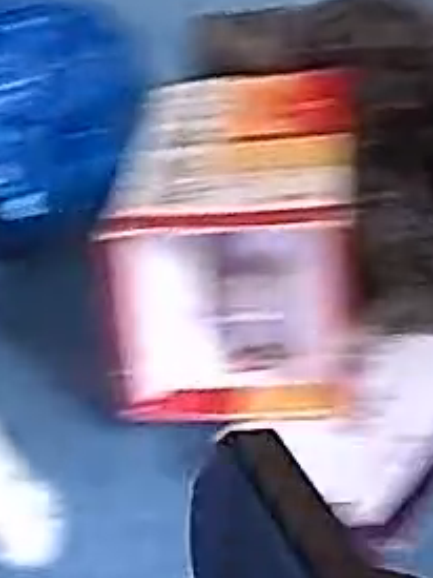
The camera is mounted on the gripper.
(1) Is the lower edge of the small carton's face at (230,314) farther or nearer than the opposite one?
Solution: farther
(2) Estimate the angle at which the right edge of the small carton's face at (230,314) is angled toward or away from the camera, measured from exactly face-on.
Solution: toward by 2 degrees
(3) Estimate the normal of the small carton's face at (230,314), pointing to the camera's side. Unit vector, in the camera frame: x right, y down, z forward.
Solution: [-0.04, 0.38, -0.92]
